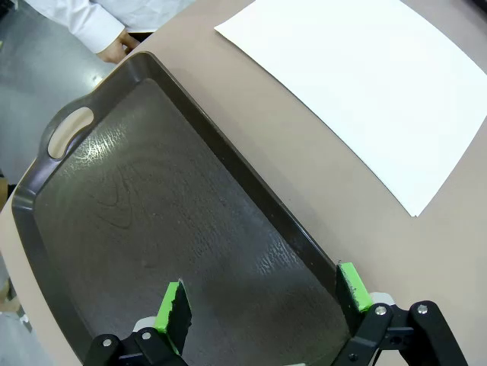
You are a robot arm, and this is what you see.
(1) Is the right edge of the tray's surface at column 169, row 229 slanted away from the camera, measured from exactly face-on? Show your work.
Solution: Normal (right, down, forward): (-0.17, -0.17, -0.97)
Result: no
